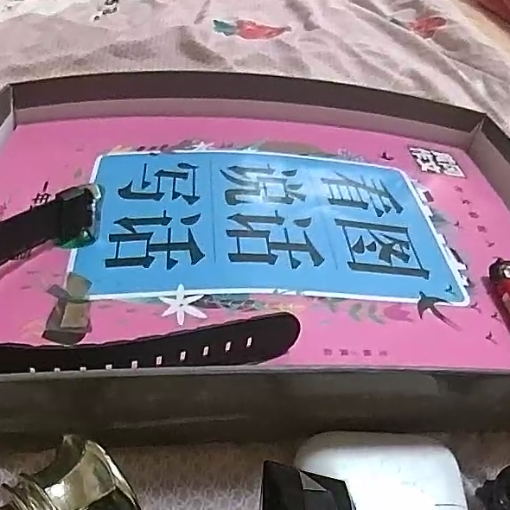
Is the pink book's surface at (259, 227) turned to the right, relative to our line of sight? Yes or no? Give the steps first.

Normal (right, down, forward): (0.13, -0.76, -0.63)
Result: Yes.

